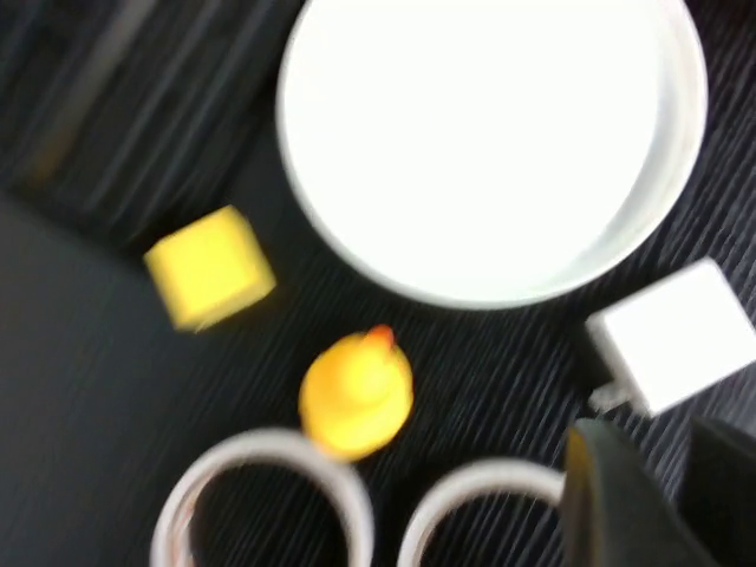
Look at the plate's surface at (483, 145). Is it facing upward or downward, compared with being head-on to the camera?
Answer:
up
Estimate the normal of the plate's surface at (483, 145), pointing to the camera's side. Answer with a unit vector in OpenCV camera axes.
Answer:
[-0.09, -0.17, -0.98]
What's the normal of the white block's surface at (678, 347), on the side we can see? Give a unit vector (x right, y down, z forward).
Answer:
[-0.04, -0.17, -0.98]
